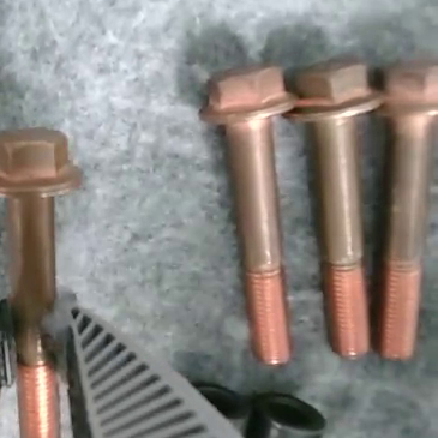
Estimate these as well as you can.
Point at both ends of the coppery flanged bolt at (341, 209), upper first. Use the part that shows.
(330, 61) and (352, 358)
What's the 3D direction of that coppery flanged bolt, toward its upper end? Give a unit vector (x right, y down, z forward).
x=-0.14, y=-0.91, z=-0.39
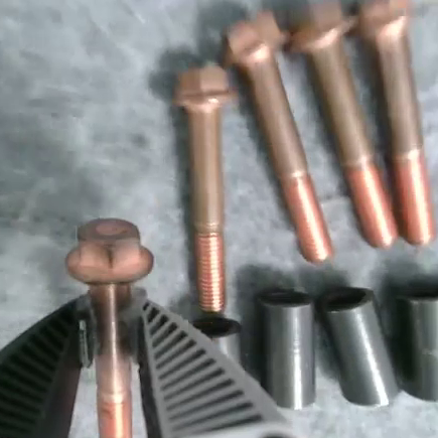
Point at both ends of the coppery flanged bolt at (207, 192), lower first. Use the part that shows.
(211, 311) and (202, 66)
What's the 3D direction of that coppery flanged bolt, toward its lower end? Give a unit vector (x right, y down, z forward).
x=0.03, y=0.97, z=0.25
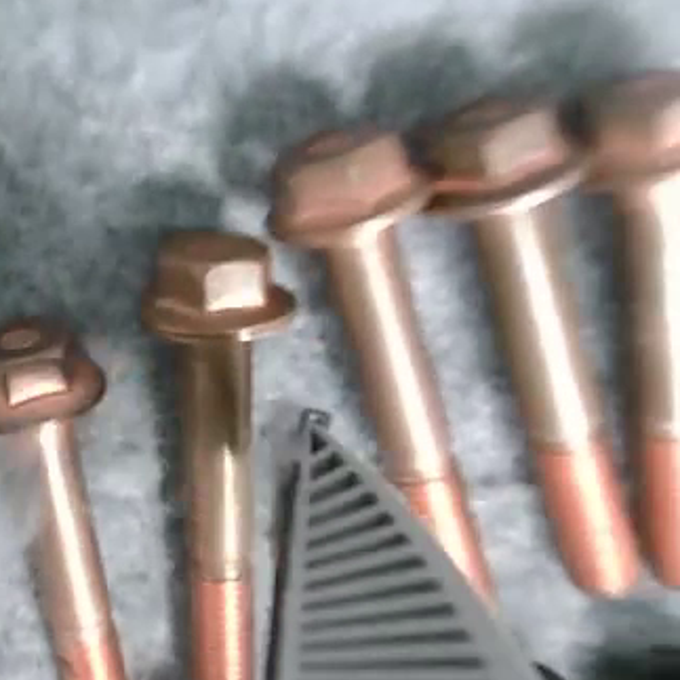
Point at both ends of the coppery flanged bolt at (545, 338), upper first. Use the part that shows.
(482, 99) and (611, 593)
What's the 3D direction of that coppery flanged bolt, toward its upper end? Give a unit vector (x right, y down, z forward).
x=-0.27, y=-0.83, z=-0.49
